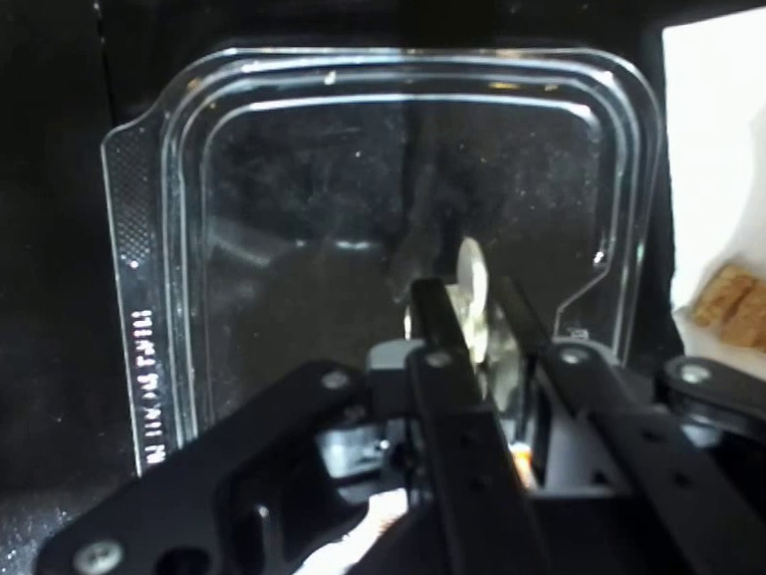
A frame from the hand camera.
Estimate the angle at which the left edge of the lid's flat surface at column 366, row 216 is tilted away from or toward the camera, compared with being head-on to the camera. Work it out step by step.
Normal (right, down, forward): x=0.13, y=0.41, z=-0.90
Result: 7° toward
